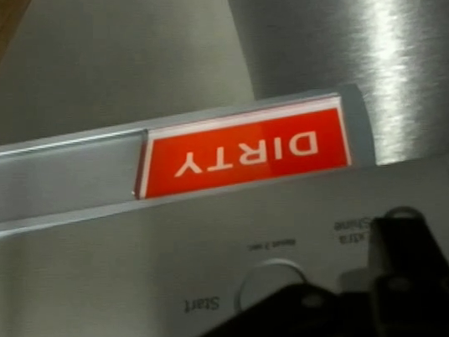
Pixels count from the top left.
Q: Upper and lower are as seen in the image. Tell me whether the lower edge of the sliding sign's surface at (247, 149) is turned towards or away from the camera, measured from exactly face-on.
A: Towards
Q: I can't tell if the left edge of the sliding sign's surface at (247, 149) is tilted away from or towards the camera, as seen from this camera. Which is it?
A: Away
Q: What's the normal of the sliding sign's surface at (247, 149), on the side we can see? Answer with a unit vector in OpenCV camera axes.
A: (-0.21, -0.72, -0.66)
